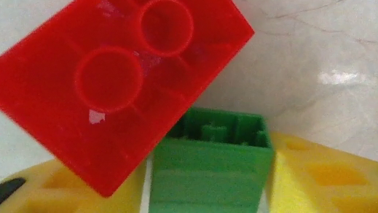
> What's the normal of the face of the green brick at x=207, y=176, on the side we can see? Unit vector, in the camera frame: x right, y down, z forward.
[0.04, 0.53, -0.85]
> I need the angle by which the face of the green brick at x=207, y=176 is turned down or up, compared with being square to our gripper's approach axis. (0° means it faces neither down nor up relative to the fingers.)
up by 7 degrees
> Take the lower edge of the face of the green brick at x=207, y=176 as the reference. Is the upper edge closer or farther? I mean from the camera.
closer
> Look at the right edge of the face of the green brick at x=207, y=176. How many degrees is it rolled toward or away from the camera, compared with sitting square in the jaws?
away by 5 degrees
